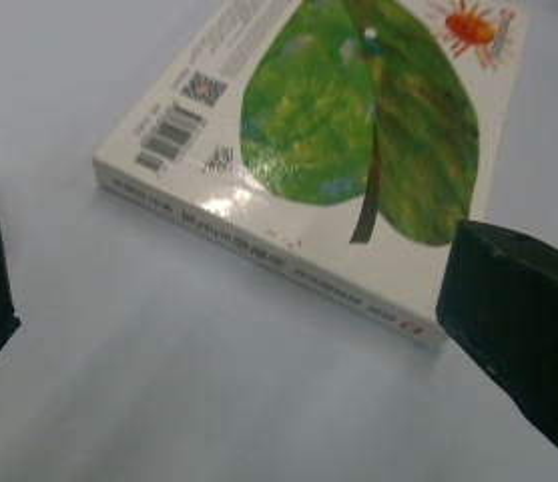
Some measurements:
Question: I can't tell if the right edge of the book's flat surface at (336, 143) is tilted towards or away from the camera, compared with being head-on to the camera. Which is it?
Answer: Away from the camera.

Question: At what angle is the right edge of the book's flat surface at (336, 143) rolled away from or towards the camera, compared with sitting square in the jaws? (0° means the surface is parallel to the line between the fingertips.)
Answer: Away from the camera by 4°.

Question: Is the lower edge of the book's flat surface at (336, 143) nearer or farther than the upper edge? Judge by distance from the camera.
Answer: Nearer.

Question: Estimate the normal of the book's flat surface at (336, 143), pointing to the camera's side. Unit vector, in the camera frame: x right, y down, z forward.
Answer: (0.24, -0.45, -0.86)

